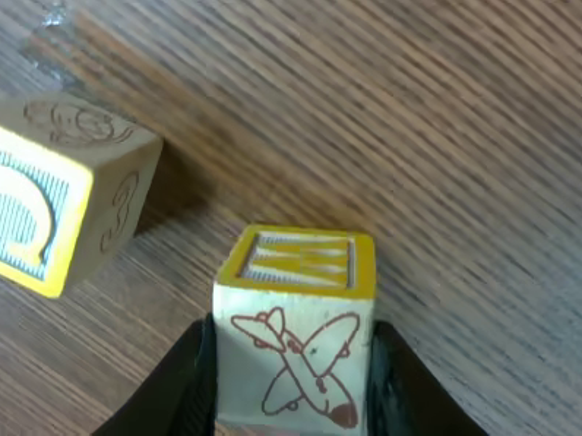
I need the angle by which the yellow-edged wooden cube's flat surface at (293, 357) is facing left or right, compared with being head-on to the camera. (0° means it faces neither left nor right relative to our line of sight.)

8° left

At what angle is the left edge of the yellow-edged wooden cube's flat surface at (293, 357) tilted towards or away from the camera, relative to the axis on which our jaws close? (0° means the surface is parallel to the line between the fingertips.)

6° away

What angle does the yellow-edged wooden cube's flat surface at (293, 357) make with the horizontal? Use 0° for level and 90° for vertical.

6°

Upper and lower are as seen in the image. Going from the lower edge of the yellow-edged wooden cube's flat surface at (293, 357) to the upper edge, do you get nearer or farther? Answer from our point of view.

Nearer

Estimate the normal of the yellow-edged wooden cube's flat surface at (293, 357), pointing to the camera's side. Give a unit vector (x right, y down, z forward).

[-0.12, 0.27, -0.95]

